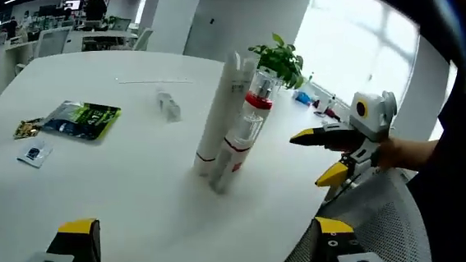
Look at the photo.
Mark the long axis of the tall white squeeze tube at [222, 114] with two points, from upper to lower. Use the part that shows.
[245, 53] and [198, 174]

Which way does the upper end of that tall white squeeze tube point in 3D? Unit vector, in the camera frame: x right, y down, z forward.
x=0.37, y=-0.83, z=-0.42

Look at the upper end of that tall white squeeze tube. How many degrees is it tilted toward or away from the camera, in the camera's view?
Toward by 24 degrees

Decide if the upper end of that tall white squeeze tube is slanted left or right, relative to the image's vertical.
Right

